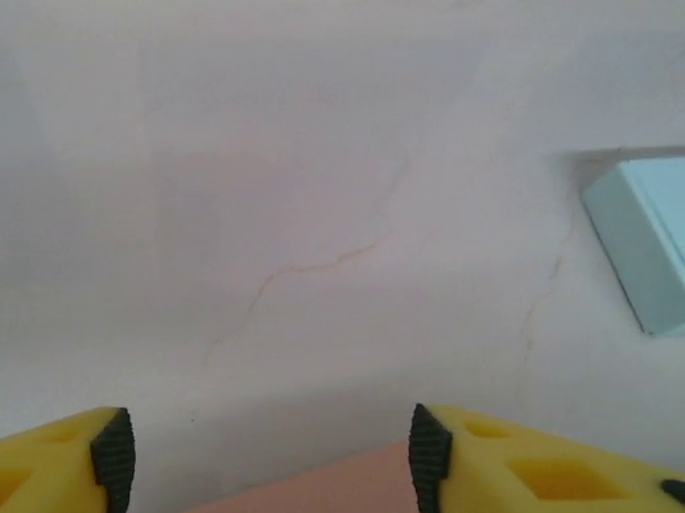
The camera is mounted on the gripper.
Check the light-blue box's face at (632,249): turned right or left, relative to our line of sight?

left

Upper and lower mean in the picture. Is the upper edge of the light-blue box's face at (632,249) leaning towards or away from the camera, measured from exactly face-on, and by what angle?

towards by 10°

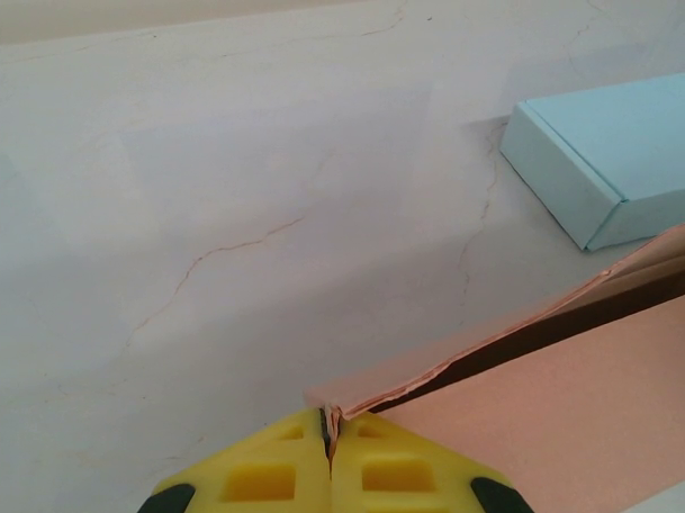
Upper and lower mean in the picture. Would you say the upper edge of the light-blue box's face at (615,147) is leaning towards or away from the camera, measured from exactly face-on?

away

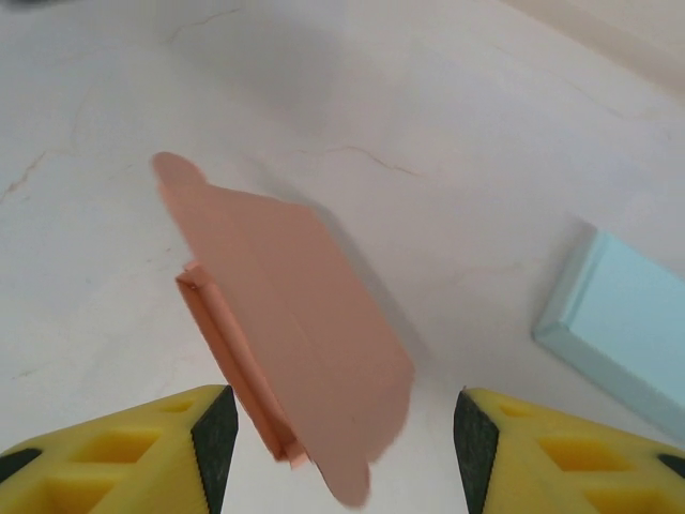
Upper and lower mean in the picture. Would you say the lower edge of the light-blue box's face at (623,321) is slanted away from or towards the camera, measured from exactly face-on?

towards

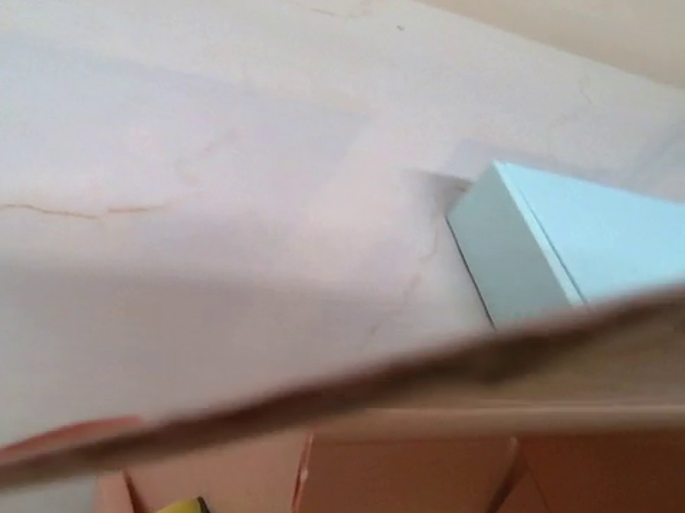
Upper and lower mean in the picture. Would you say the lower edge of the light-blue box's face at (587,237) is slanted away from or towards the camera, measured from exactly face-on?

towards

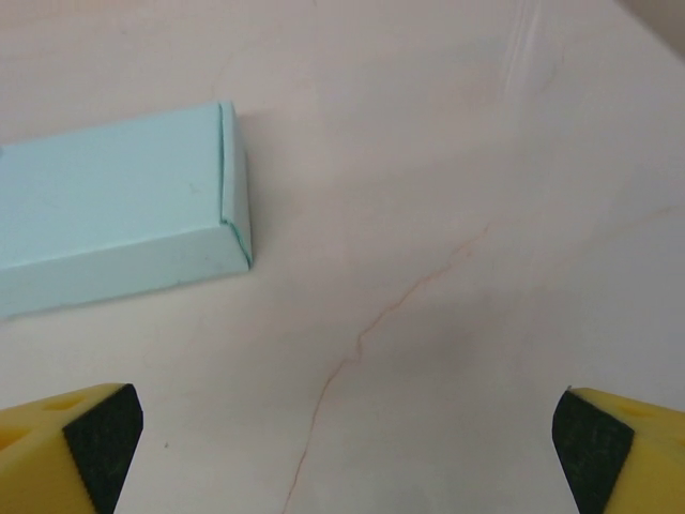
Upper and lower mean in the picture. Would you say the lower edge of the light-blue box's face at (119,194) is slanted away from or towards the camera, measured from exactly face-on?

towards

